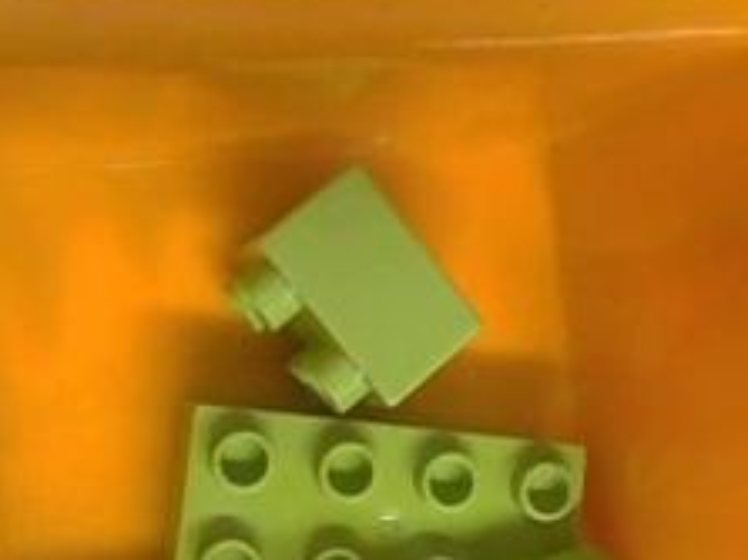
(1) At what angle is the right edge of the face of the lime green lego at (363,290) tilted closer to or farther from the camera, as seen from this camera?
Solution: 12° farther.
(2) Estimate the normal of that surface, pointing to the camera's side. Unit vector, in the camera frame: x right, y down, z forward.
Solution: [0.22, -0.07, -0.97]
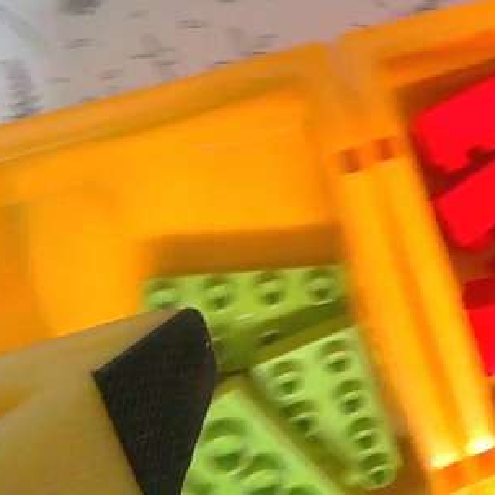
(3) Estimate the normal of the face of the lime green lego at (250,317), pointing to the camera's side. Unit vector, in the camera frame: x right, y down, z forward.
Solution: [-0.11, -0.02, -0.99]
